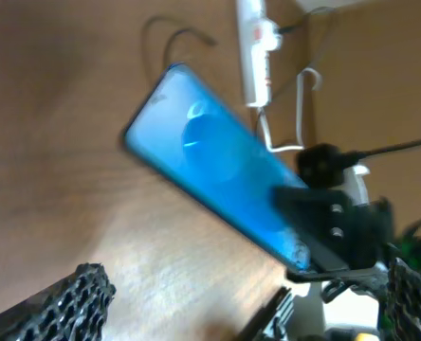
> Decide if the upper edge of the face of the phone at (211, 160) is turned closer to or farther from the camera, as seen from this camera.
farther from the camera
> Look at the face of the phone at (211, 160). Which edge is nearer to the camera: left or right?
the left edge
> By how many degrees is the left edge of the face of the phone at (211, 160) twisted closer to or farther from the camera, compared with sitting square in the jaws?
closer to the camera by 45°
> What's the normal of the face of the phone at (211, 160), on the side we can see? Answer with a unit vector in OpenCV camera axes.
x=0.63, y=-0.30, z=-0.72
